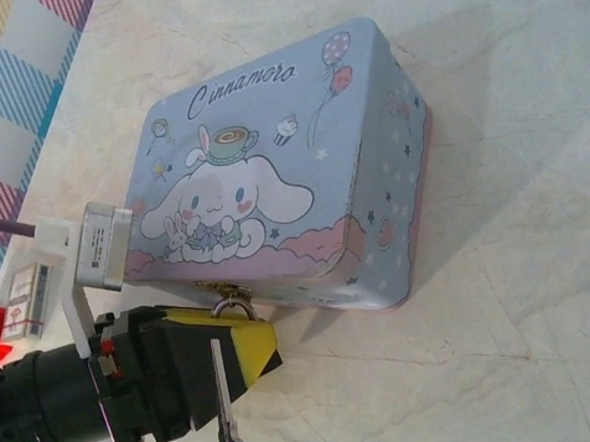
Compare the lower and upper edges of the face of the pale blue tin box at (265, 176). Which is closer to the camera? Lower.
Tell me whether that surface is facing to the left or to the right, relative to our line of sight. Left.
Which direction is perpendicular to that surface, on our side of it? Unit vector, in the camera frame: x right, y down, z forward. [-0.57, -0.35, -0.75]
